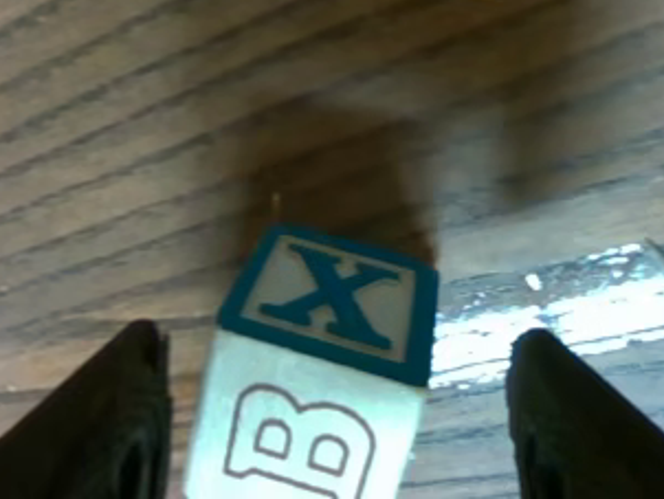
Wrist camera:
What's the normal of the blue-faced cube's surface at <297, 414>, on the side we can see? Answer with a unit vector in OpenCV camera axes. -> [-0.19, 0.35, -0.92]
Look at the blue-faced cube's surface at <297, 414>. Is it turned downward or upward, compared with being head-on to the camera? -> downward
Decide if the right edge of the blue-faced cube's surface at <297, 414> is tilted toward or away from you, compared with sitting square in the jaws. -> toward me
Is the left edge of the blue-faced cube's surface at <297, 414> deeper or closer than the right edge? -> deeper
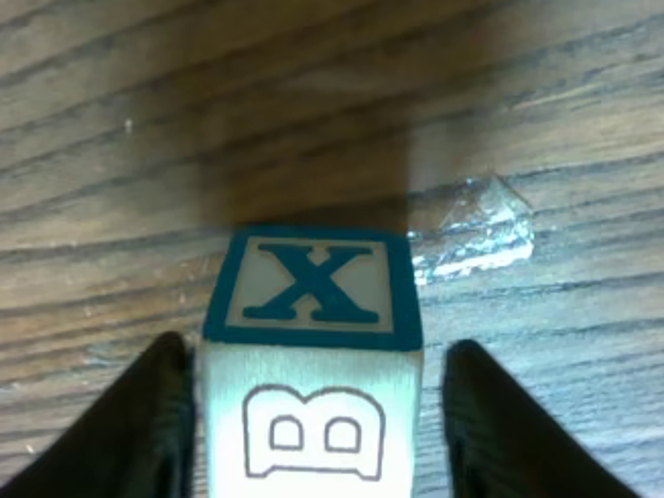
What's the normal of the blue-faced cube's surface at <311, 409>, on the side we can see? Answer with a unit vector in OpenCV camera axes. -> [-0.04, 0.41, -0.91]
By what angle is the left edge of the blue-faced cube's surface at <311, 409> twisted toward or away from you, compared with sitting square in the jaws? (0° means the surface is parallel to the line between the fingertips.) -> away from me by 1°
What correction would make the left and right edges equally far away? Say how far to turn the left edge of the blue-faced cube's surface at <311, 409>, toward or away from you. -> turn it toward me by 4°
